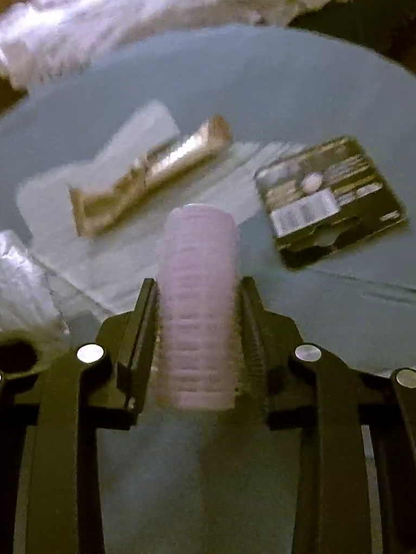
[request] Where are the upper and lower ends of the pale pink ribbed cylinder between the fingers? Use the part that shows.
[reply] (201, 203) and (196, 411)
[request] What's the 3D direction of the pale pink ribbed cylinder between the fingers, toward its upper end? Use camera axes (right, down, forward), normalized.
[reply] (0.01, -0.94, 0.34)
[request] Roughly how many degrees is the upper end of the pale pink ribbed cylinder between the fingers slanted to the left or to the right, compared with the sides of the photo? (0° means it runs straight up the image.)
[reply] To the right by 1 degree
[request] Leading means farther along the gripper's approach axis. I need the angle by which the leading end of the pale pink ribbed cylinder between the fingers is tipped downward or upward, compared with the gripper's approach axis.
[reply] Upward by 44 degrees
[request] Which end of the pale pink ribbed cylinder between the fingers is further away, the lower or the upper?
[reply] The upper end
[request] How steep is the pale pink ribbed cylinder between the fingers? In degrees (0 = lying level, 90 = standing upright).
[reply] 6 degrees
